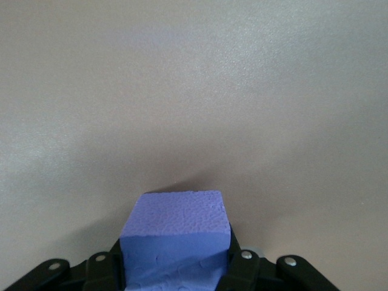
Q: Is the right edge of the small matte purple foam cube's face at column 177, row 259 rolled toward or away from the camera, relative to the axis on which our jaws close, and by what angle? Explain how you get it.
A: Normal (right, down, forward): x=0.03, y=0.11, z=-0.99
Line between the fingertips: x=1.00, y=-0.01, z=0.00
Result: 2° away from the camera.
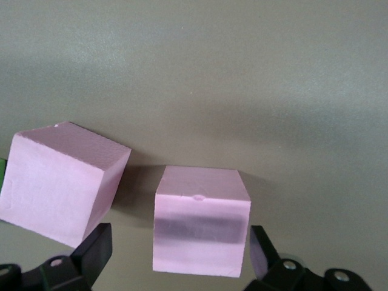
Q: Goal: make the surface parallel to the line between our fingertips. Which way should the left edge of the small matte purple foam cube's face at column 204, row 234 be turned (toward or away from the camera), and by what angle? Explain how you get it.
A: Normal (right, down, forward): x=-0.02, y=0.22, z=-0.98
Line between the fingertips: x=1.00, y=-0.02, z=-0.01
Result: Turn it 1° toward the camera.
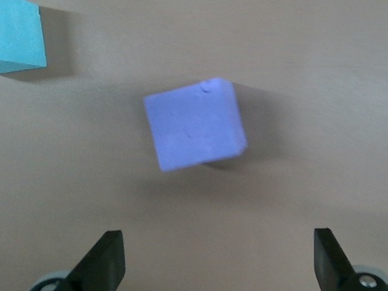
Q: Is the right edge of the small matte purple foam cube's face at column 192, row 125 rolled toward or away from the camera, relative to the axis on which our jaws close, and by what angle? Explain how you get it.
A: Normal (right, down, forward): x=-0.28, y=0.11, z=-0.95
Line between the fingertips: x=0.99, y=-0.01, z=-0.14
Result: 9° toward the camera.
